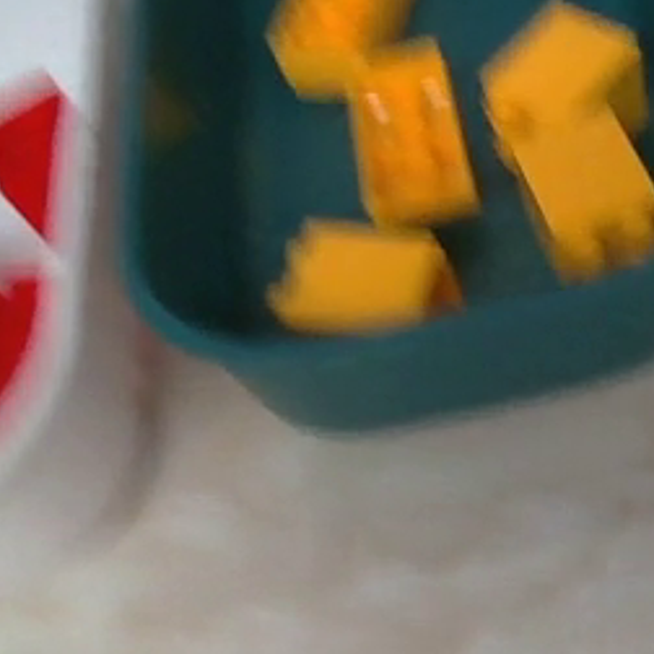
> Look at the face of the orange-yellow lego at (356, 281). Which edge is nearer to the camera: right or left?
Right.
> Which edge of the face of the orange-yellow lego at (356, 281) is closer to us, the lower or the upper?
Lower.
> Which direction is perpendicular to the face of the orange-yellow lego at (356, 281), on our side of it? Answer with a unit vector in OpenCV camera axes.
[-0.32, -0.55, -0.77]
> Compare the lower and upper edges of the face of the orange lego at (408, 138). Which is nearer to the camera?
Lower.
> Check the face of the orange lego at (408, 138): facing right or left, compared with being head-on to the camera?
Left.
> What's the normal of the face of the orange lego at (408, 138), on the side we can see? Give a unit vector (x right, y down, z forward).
[-0.35, -0.50, -0.79]
